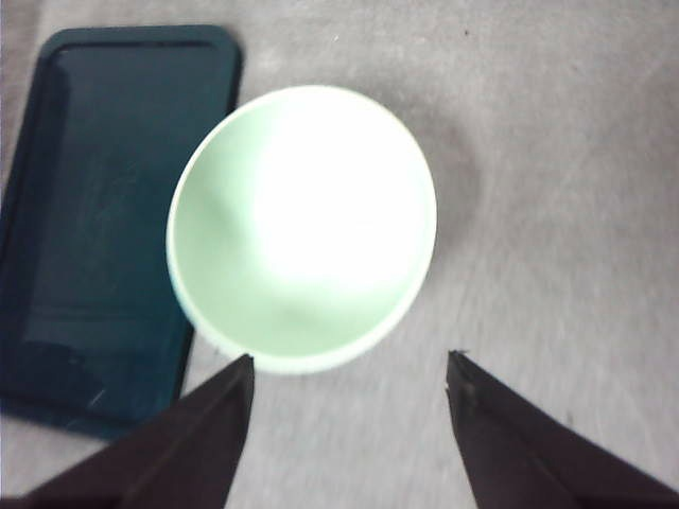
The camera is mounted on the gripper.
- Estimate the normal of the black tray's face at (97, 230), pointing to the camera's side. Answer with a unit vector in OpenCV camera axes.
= [-0.24, -0.16, -0.96]
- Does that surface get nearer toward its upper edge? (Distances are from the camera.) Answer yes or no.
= no
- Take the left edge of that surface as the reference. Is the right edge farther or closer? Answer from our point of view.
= closer
